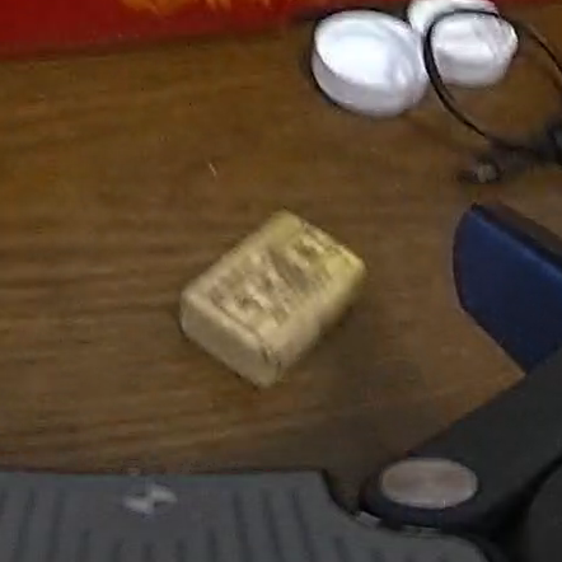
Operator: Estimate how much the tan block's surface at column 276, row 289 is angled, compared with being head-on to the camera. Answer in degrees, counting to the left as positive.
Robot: -9
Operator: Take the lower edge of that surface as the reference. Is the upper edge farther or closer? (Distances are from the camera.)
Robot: Farther.
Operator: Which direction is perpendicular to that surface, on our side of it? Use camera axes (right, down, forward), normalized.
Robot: (0.13, -0.61, -0.78)
